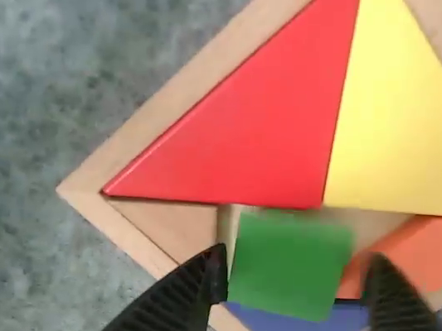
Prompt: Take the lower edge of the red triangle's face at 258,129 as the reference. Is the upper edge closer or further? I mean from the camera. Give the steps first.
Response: Normal (right, down, forward): (-0.09, 0.37, -0.93)
Result: Closer.

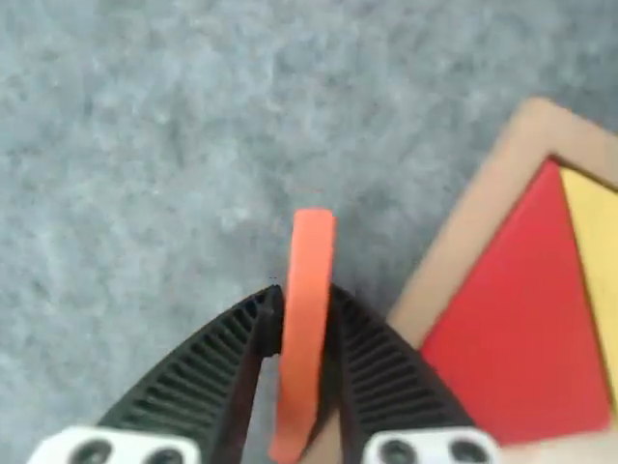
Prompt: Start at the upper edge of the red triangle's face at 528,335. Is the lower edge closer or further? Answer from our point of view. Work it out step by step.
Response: Normal (right, down, forward): (-0.13, 0.15, -0.98)
Result: Further.

